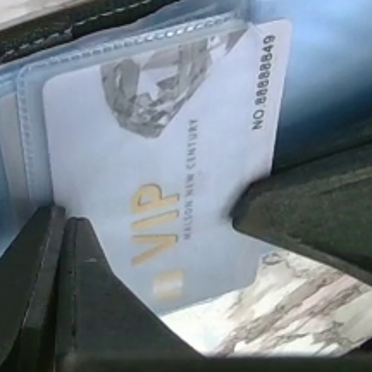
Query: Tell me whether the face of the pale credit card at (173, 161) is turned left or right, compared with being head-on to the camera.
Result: Right
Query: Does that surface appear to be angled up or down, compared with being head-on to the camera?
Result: Down
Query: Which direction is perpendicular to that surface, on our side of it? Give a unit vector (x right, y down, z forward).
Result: (0.47, 0.63, -0.62)
